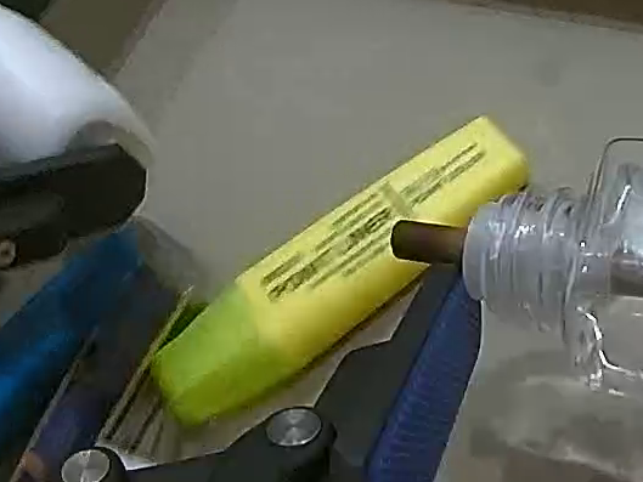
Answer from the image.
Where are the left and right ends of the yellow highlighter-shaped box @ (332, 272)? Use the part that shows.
(169, 422) and (501, 124)
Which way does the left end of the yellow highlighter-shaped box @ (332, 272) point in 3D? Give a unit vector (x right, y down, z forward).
(-0.76, 0.65, -0.02)
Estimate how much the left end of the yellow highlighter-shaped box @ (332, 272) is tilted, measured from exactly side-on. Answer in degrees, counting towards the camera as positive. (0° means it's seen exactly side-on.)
0
